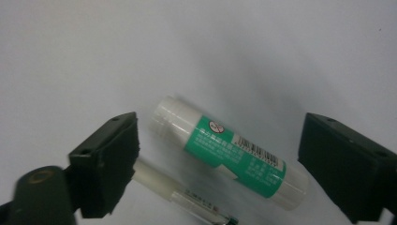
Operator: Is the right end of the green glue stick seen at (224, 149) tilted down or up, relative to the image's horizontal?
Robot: Down.
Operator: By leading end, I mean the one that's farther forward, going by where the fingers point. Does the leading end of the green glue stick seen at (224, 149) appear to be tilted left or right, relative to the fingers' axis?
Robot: Left.
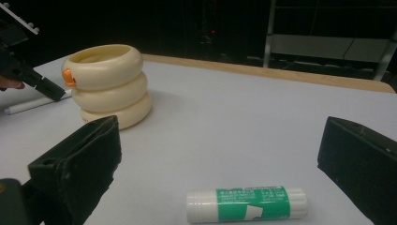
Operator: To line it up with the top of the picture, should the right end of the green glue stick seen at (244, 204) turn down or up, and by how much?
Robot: Turn it 1 deg down.
